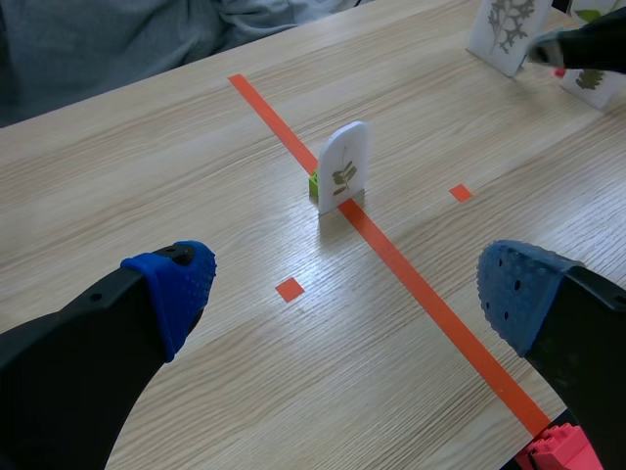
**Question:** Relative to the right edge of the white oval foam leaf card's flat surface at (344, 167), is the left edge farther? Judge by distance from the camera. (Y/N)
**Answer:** N

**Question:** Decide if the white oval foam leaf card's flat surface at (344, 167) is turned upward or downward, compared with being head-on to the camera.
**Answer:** down

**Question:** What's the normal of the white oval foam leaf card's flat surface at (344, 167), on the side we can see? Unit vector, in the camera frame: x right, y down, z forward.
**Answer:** x=0.59, y=0.64, z=-0.50

